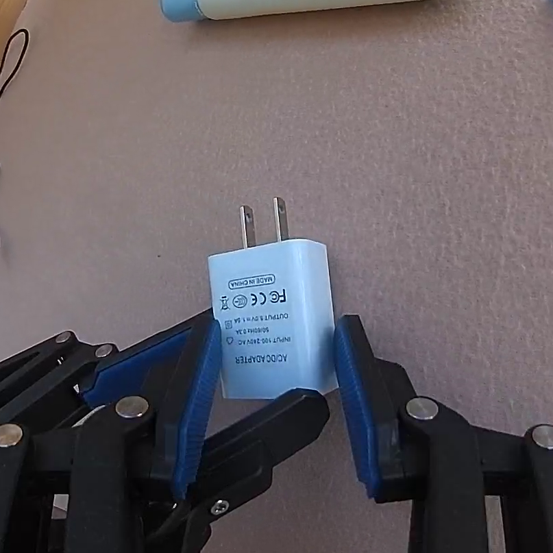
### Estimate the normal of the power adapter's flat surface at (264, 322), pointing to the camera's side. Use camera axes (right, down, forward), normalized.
(-0.50, -0.02, -0.87)

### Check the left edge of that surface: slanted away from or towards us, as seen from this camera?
away from us

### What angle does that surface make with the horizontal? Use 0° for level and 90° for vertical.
4 degrees

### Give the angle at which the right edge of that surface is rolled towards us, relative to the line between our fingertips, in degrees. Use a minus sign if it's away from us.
30

